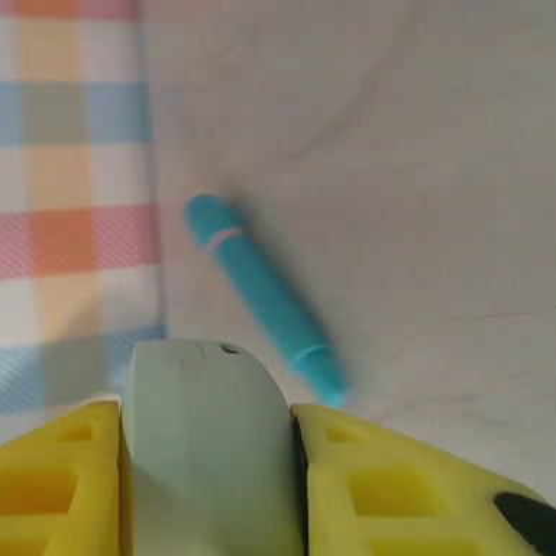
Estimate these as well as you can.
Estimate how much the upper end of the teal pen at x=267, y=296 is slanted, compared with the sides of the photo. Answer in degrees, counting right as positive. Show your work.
Ends: upper x=198, y=195; lower x=342, y=404
Result: -34
